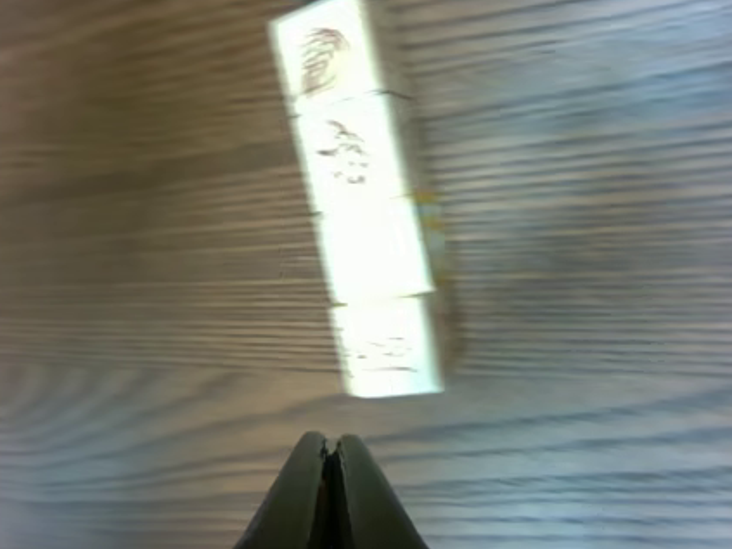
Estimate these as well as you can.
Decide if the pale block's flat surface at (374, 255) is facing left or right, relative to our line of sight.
Left
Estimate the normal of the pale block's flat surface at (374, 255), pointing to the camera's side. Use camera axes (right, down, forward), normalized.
(-0.36, 0.16, -0.92)
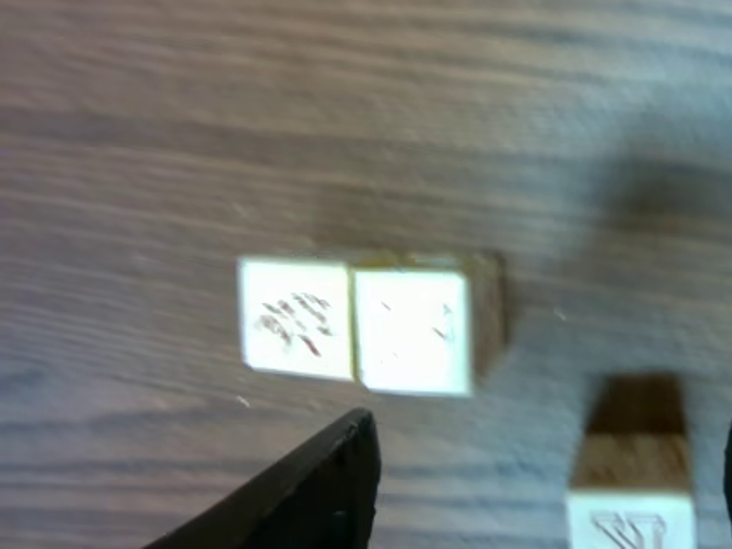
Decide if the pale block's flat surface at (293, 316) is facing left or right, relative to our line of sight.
Left
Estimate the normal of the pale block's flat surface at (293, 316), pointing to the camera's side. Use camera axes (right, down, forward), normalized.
(-0.48, 0.14, -0.87)
